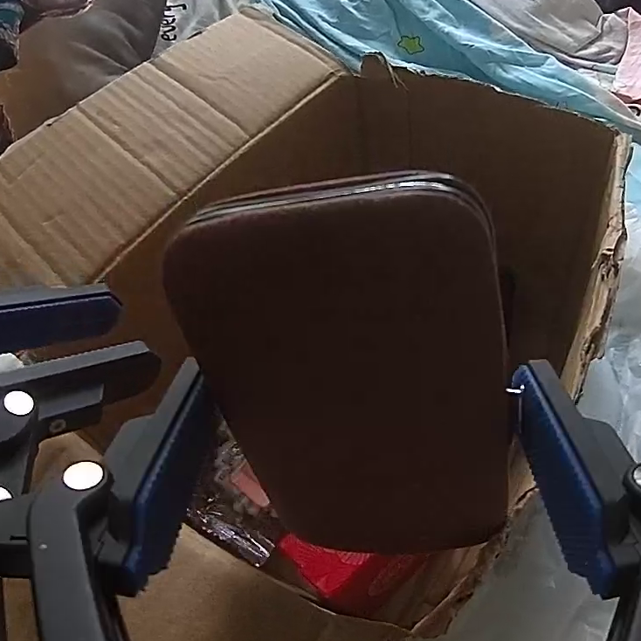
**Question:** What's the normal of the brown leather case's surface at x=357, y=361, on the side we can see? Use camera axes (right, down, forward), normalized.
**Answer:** (-0.20, 0.57, -0.80)

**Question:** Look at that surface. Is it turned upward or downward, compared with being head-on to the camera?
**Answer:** down

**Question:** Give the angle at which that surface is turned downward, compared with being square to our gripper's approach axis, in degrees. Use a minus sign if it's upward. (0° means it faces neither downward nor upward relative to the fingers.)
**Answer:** 11

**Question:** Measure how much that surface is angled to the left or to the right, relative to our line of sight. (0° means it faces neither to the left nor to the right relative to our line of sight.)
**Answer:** 11° left

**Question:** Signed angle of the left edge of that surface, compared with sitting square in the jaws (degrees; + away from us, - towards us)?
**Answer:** 7

